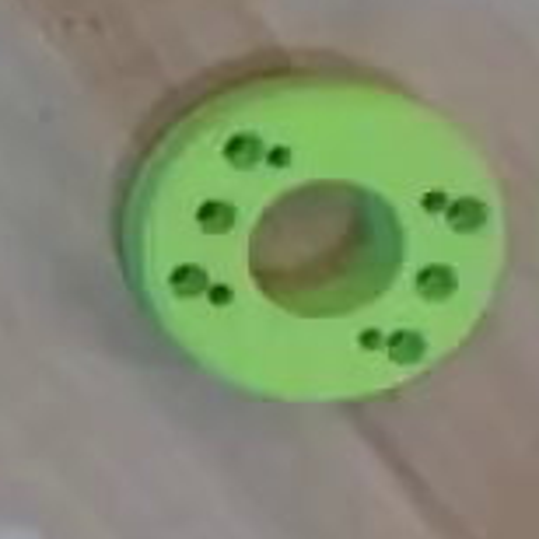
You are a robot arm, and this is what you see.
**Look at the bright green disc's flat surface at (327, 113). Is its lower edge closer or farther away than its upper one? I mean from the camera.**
Farther away

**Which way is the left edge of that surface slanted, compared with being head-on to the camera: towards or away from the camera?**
Towards

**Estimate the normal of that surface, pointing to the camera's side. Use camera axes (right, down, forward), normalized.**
(0.40, 0.29, -0.87)

